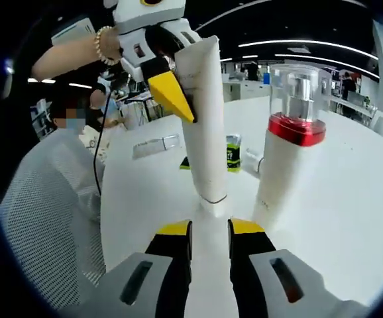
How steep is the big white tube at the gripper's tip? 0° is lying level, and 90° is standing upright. 88 deg
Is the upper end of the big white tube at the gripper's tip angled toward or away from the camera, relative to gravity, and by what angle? away by 2 deg
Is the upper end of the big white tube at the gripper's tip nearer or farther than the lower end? nearer
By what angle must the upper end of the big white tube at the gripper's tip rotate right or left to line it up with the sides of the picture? turn it right by 6 deg
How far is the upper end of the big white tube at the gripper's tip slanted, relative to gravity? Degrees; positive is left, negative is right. -1
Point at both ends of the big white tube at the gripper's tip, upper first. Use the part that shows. (x=197, y=37) and (x=214, y=215)
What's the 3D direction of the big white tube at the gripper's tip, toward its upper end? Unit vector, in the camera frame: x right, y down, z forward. x=-0.15, y=-0.86, z=-0.50
